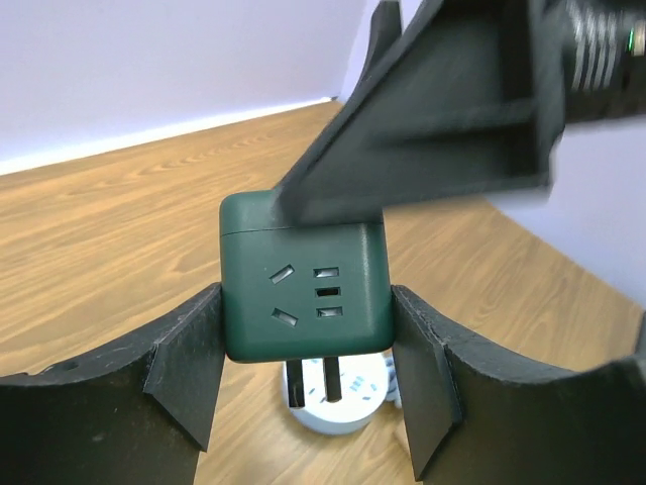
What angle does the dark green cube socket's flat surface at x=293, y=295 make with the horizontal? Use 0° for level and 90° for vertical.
41 degrees
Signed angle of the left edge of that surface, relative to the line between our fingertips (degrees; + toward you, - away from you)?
-1
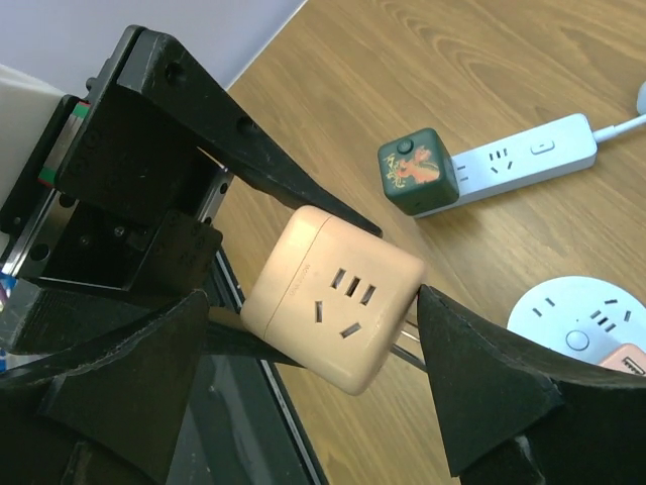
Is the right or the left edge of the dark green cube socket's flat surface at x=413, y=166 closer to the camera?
Right
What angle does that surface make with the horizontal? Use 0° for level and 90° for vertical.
2 degrees
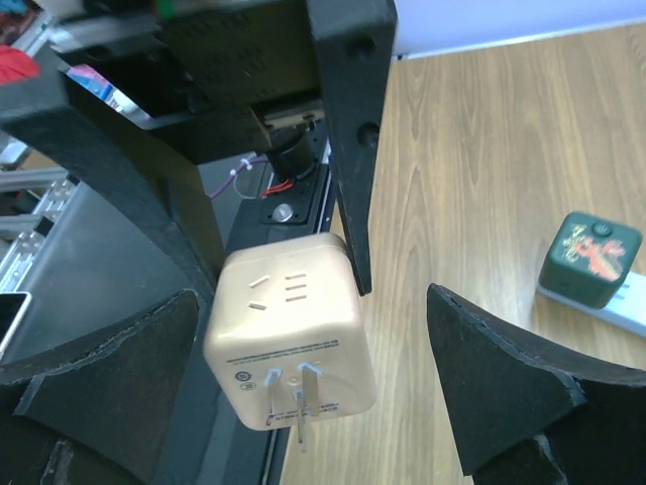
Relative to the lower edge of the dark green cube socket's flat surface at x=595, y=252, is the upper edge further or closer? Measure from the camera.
Further
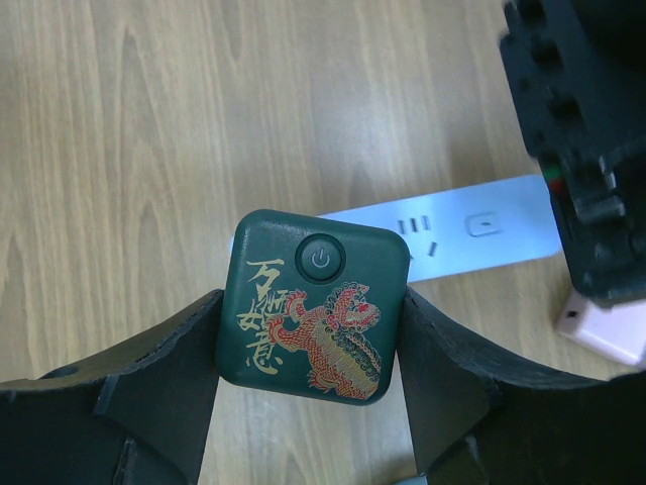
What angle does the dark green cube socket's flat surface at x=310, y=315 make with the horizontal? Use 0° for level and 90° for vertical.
8 degrees
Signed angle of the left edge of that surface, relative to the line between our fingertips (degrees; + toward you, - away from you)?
3
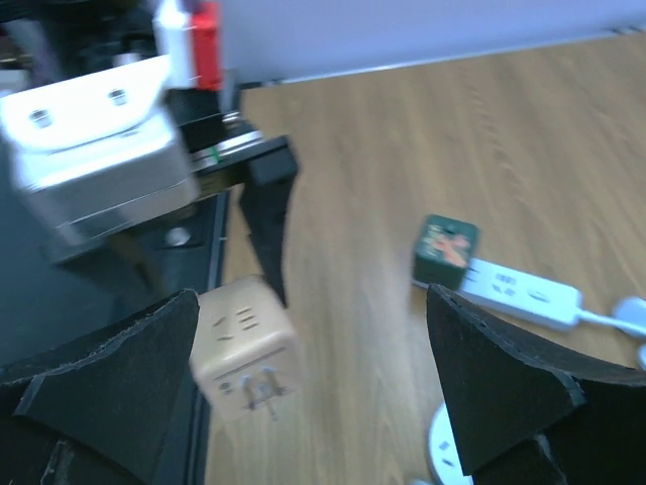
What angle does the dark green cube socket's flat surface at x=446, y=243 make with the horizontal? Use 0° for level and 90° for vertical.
2 degrees
